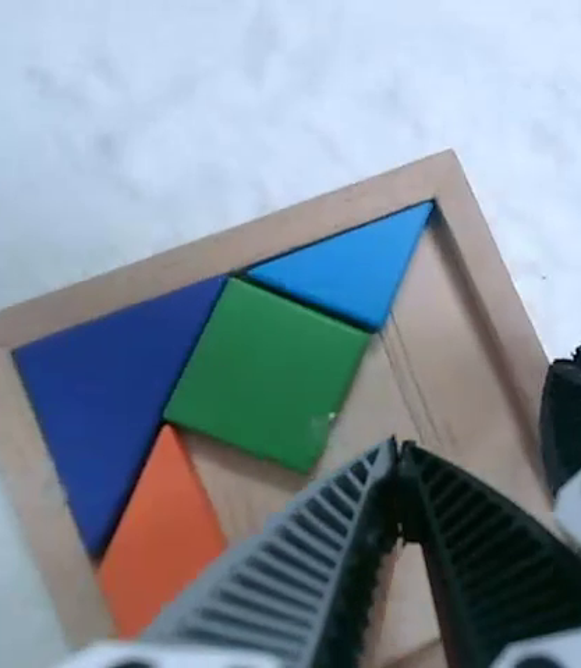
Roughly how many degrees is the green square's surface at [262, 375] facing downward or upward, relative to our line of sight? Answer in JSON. {"direction": "up", "degrees": 3}
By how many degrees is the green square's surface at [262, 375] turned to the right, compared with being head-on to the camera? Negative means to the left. -8
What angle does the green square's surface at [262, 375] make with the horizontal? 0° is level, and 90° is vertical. 2°.
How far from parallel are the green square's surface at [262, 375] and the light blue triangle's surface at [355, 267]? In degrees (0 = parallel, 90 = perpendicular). 5°.
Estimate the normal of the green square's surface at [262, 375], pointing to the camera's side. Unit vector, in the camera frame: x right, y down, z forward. (-0.11, -0.12, -0.99)
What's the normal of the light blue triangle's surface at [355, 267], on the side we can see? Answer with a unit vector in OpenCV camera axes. (-0.07, -0.19, -0.98)
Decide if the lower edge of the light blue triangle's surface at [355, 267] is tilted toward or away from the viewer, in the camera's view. Toward.
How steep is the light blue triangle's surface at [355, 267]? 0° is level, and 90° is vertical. 3°.
